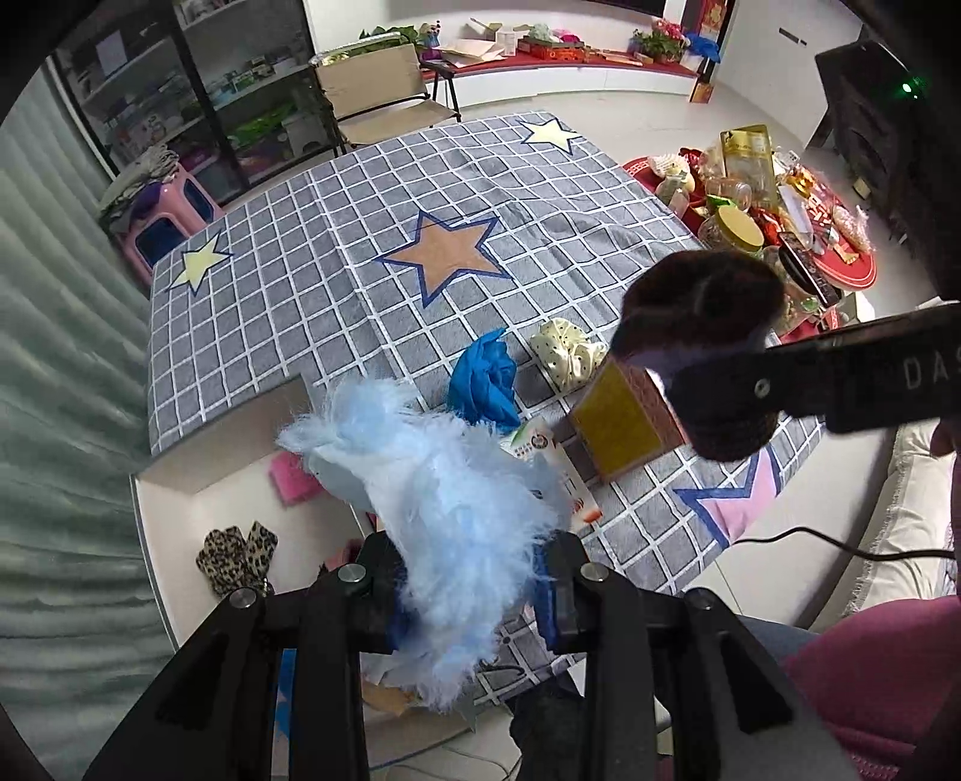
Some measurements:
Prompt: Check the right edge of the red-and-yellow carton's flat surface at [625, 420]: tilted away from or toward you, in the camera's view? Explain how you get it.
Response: Normal (right, down, forward): (-0.90, 0.39, -0.18)
Result: Toward.

